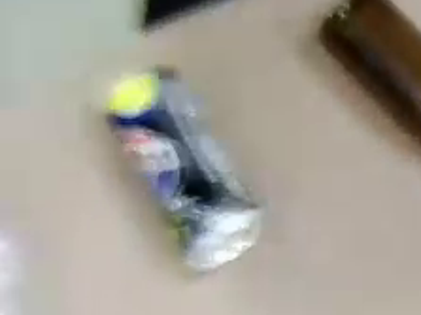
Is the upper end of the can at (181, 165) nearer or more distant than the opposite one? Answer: More distant.
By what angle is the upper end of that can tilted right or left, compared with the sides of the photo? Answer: 31° left.
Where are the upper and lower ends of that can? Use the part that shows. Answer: (129, 73) and (237, 256)
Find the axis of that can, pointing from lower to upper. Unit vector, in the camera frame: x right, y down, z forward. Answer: x=-0.51, y=-0.78, z=0.36
